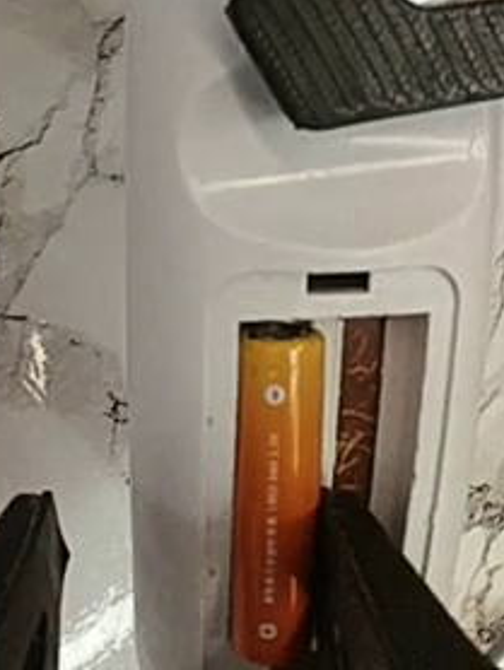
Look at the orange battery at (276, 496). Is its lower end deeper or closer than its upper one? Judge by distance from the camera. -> deeper
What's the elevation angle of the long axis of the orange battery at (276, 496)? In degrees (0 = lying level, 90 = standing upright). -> 15 degrees
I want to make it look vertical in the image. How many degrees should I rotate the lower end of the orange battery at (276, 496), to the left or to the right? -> turn it 2 degrees right
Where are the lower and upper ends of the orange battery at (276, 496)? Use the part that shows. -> (267, 668) and (281, 323)
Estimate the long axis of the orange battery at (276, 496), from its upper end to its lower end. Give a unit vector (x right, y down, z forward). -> [-0.01, 0.96, 0.28]
